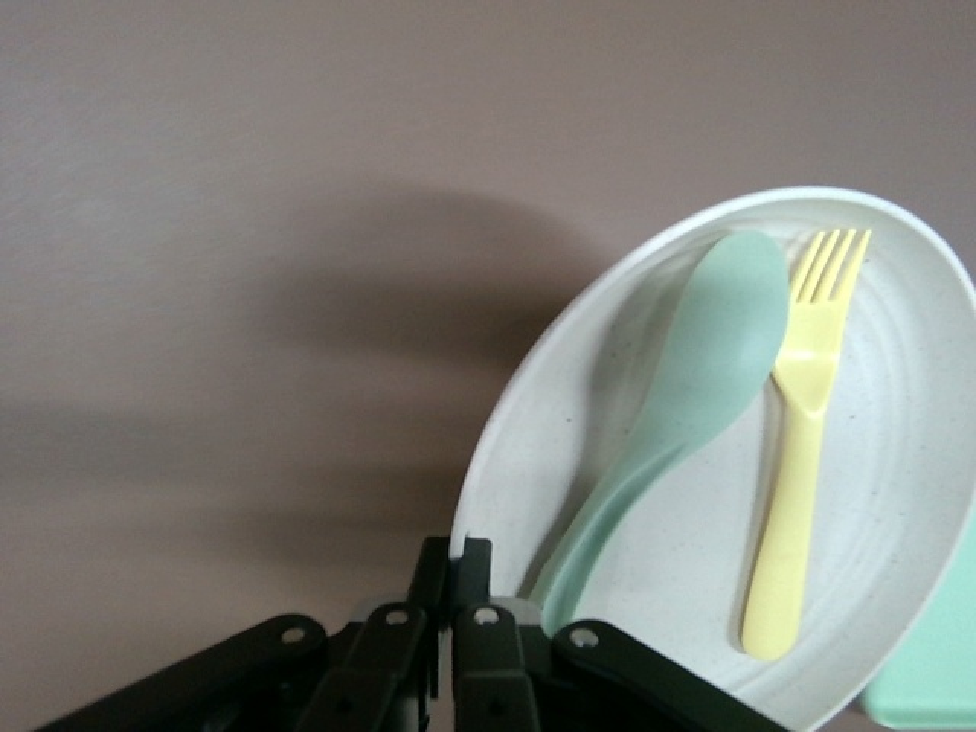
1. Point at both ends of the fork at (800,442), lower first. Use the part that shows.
(770,662) and (828,229)
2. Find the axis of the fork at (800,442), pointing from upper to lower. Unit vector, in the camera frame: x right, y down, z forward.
x=0.04, y=0.96, z=0.29
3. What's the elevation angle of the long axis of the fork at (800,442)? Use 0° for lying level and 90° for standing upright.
5 degrees
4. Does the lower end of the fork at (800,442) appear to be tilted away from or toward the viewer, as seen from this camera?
Away from the viewer
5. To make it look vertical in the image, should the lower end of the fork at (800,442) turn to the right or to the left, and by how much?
Turn it to the right by 8 degrees
